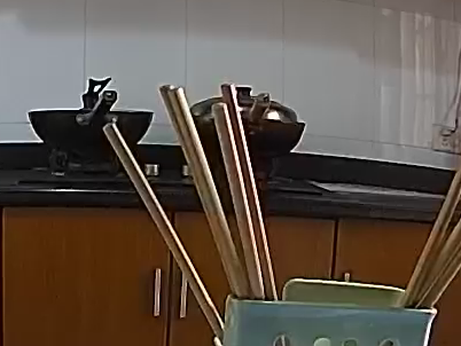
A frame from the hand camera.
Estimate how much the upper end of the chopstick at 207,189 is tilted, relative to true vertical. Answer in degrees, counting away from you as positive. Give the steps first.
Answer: Ends: upper 168,83; lower 242,297
Axis, lower to upper (right, down, forward): [-0.29, -0.92, -0.25]
Up: [0.06, -1.00, -0.02]
Result: -14
